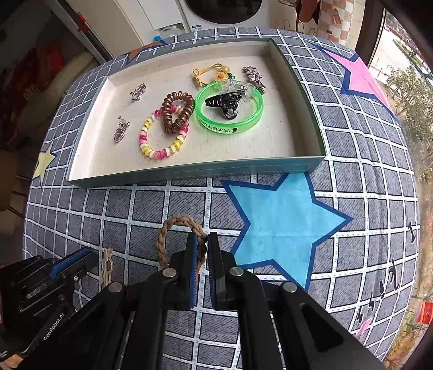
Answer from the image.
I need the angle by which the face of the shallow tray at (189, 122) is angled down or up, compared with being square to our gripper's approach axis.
up by 29 deg
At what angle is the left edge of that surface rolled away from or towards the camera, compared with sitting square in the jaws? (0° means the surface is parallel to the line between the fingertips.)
away from the camera by 14 deg
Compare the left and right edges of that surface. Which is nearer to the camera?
the right edge
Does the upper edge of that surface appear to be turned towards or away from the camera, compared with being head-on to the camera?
away from the camera
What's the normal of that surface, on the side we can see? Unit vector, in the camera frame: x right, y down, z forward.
(-0.15, -0.29, -0.95)
